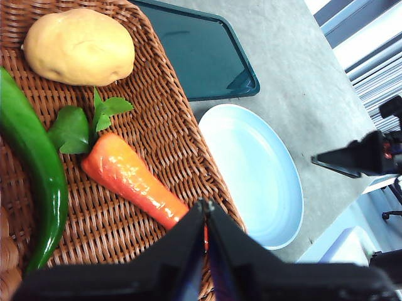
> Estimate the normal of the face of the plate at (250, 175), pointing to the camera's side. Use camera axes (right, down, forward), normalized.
[0.58, -0.39, -0.72]
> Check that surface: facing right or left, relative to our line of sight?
right
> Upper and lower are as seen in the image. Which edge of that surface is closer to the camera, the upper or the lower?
the lower edge
